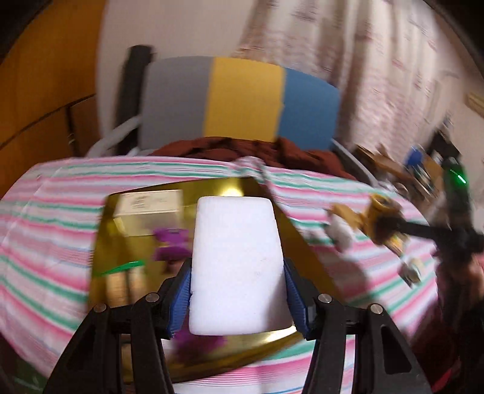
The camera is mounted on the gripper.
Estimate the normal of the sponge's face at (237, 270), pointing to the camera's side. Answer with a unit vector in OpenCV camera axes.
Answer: x=0.10, y=-0.64, z=-0.76
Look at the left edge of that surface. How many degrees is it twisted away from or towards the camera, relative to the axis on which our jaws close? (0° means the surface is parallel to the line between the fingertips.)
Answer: 4° towards the camera.
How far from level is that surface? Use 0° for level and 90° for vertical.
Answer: 14°.
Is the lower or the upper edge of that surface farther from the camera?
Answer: The upper edge.
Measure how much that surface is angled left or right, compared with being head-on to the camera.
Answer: 5° right.
